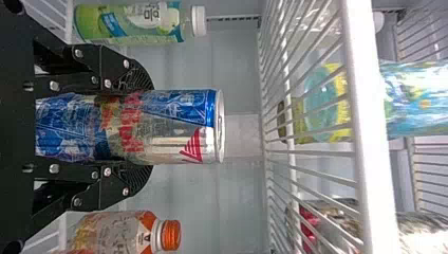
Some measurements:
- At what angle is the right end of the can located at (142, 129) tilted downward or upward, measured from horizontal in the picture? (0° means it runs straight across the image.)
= 2 degrees down
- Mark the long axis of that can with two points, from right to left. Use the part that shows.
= (224, 132) and (35, 126)
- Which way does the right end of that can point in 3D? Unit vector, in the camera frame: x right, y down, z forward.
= x=1.00, y=0.03, z=-0.05
